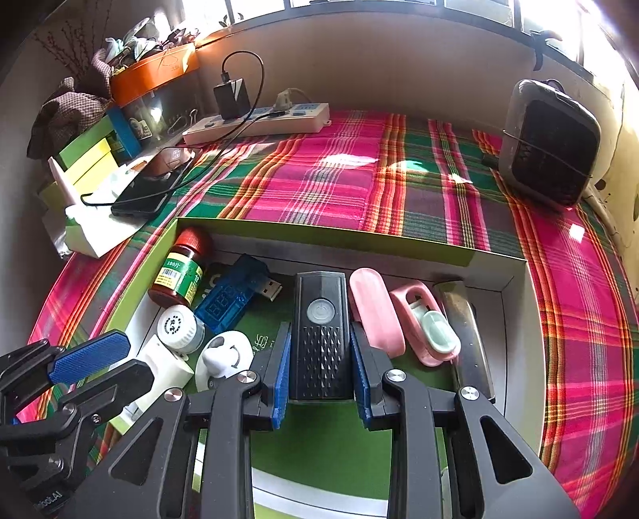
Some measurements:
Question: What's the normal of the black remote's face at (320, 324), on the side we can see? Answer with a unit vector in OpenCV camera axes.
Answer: x=-0.08, y=-0.60, z=-0.80

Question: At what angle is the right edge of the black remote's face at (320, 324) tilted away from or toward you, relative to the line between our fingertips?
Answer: toward me by 5 deg

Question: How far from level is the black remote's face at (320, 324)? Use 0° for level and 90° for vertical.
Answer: 2 deg

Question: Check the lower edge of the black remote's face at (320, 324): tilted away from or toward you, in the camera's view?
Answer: toward me

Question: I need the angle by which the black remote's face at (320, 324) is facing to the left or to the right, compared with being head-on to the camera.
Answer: to the left by 5 deg

